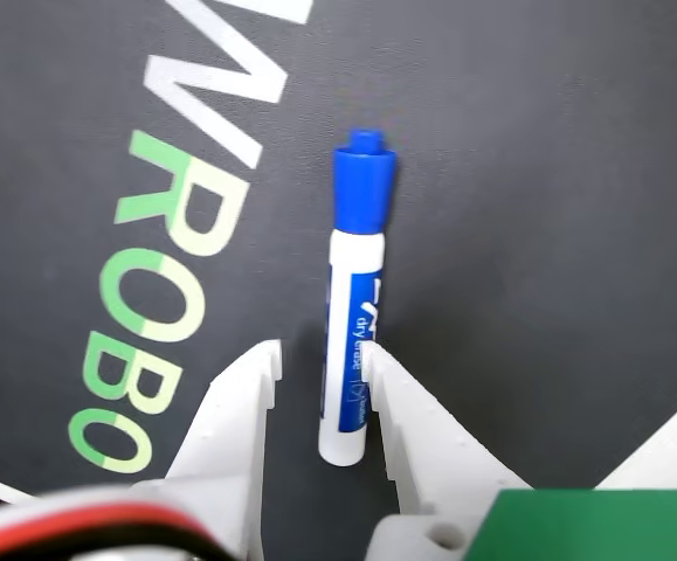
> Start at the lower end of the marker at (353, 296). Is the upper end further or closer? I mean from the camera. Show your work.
Ends: upper (368, 129); lower (337, 465)
Axis, lower to upper (right, down, forward): x=0.07, y=-0.93, z=-0.37
Result: closer
